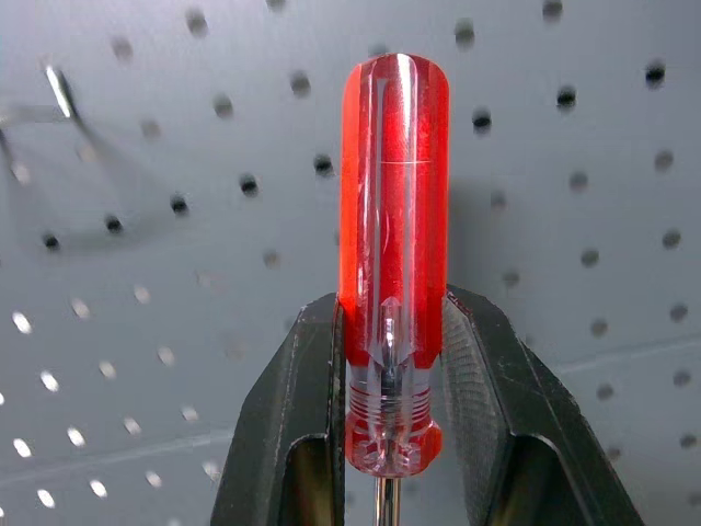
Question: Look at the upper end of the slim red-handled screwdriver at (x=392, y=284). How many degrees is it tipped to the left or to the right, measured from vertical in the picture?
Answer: right by 1 degree

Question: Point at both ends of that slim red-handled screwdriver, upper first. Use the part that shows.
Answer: (x=395, y=54) and (x=387, y=525)

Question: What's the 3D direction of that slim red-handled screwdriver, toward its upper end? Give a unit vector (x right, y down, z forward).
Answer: x=0.01, y=-1.00, z=-0.06

